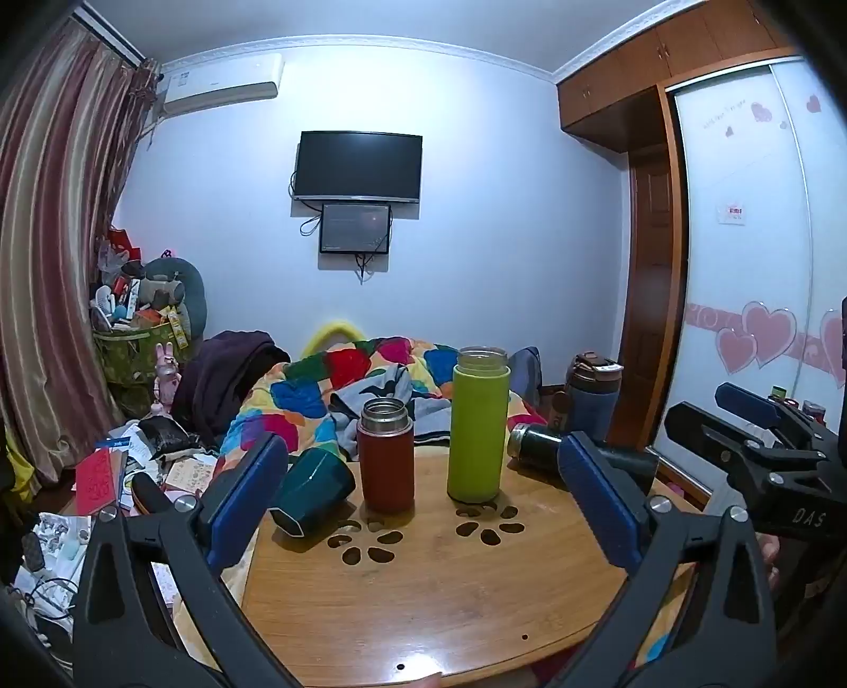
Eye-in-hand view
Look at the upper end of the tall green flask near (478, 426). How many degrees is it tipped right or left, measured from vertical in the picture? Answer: 4 degrees right
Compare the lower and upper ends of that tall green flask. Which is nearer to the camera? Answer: the upper end
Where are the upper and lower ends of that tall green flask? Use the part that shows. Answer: (482, 347) and (471, 504)
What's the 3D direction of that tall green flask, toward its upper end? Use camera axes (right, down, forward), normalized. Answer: [0.00, -0.98, -0.20]
